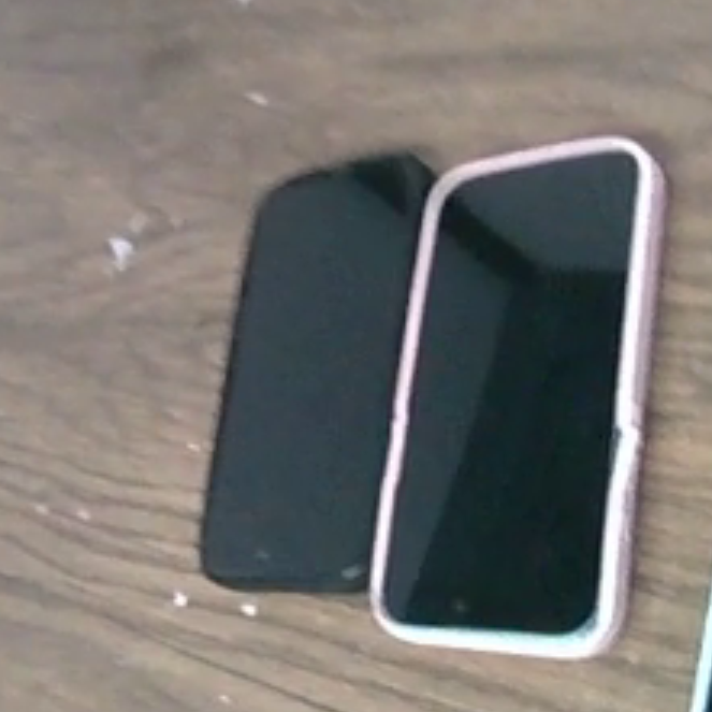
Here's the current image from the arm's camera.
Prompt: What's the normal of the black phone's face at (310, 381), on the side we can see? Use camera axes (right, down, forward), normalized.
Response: (-0.59, -0.34, -0.73)

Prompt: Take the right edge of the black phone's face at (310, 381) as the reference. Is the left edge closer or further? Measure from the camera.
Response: further

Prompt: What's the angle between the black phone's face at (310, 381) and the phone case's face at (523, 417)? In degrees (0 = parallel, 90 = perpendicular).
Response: 1°

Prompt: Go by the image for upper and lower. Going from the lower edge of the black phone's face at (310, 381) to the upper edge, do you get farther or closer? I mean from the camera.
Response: farther

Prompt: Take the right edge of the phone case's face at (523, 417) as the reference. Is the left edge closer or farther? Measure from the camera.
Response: farther

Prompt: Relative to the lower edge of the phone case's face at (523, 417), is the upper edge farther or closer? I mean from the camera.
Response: farther

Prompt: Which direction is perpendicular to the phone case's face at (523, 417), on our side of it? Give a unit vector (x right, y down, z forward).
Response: (-0.58, -0.34, -0.74)

